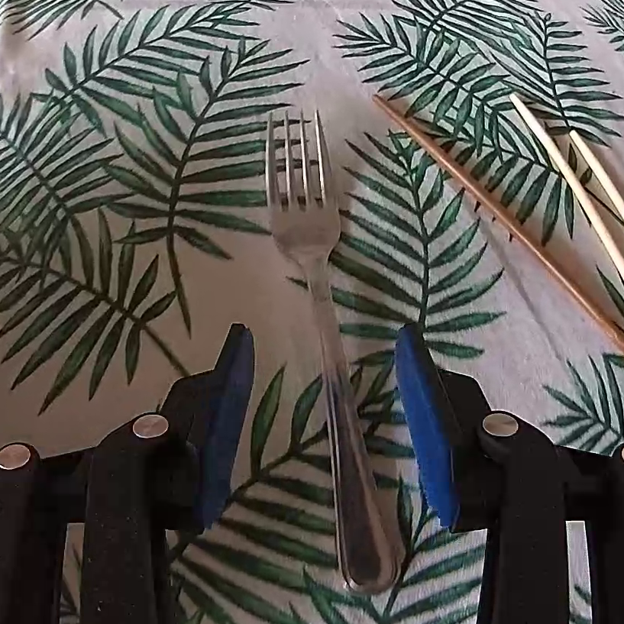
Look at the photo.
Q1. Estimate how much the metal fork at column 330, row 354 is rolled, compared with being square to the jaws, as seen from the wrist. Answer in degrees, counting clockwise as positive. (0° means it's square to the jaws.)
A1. -13

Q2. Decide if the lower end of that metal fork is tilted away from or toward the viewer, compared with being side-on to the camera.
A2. toward the viewer

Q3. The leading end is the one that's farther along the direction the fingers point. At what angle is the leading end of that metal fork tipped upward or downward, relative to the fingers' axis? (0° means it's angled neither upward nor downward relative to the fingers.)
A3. 46 degrees upward

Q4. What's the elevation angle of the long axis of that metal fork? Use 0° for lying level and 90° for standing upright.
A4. 0 degrees

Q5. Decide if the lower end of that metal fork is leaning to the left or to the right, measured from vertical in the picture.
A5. to the right

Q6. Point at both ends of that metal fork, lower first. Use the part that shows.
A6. column 376, row 592 and column 288, row 110

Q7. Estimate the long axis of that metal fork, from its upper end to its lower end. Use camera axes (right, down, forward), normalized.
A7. (0.16, 0.94, -0.30)

